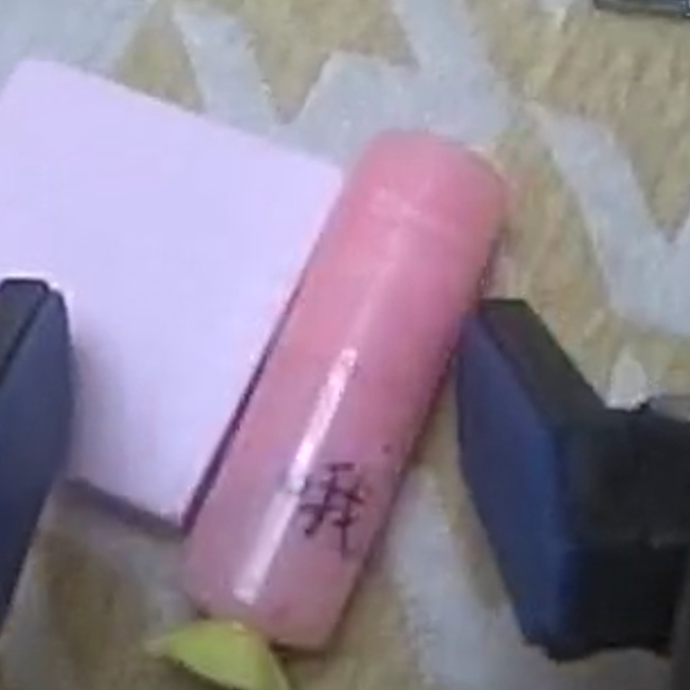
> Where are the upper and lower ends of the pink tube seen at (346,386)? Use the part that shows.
(451,143) and (238,626)
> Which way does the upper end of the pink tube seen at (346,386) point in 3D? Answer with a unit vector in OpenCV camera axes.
(0.39, -0.90, 0.17)
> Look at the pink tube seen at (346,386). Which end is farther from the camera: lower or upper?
upper
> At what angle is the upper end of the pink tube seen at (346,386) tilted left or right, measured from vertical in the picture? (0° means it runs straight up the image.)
24° right
